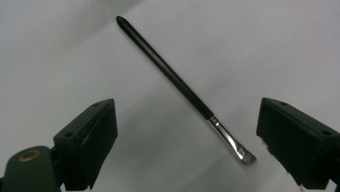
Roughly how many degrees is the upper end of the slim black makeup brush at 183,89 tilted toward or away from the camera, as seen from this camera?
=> 6 degrees toward the camera
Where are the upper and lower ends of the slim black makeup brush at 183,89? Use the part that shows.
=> 117,16 and 252,163
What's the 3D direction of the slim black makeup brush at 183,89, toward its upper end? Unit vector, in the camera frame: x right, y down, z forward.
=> [-0.68, -0.73, -0.05]
